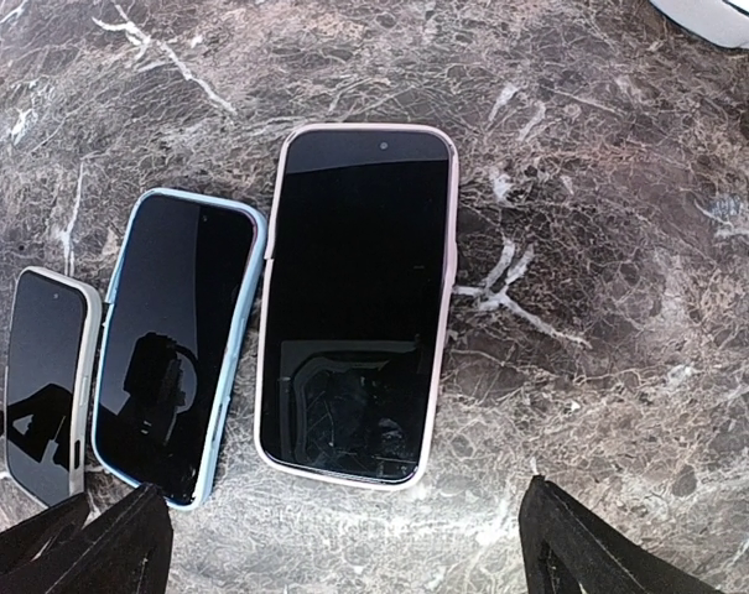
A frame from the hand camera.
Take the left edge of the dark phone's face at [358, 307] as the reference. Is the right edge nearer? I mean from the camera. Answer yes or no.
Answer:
Yes
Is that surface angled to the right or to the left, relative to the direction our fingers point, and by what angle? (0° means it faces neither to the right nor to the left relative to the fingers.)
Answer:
13 deg left
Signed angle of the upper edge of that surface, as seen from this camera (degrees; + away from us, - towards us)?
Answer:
0
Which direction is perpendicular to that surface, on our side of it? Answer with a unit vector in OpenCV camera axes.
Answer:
(-0.14, -0.03, -0.99)
